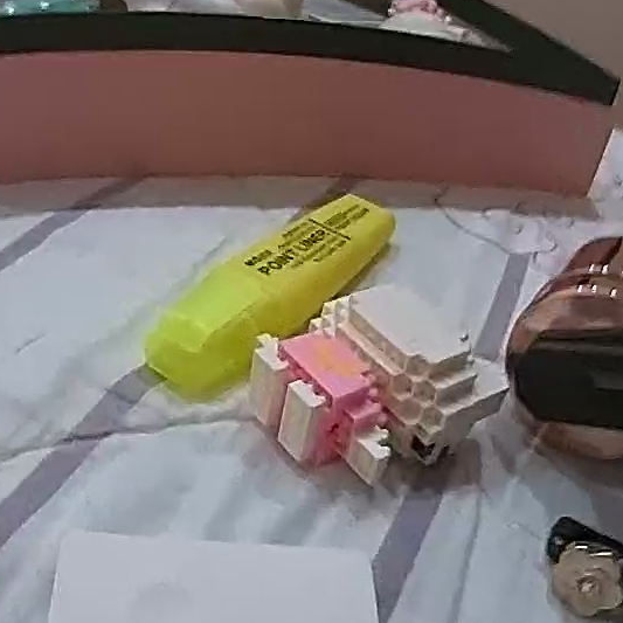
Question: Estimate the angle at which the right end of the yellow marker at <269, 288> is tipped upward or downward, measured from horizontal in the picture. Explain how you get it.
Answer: Ends: right <384, 205>; left <156, 373>
Result: 37 deg up

